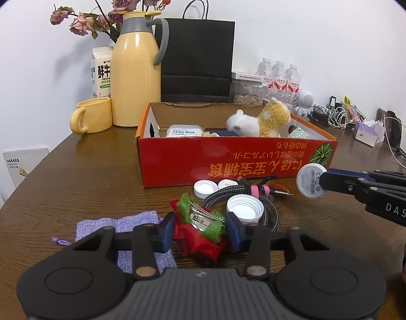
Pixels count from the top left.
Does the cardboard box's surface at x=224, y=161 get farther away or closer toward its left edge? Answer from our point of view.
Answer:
Closer.
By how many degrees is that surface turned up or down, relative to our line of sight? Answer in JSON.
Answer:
{"direction": "down", "degrees": 33}
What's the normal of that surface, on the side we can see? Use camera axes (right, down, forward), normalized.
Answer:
(0.20, 0.52, -0.83)
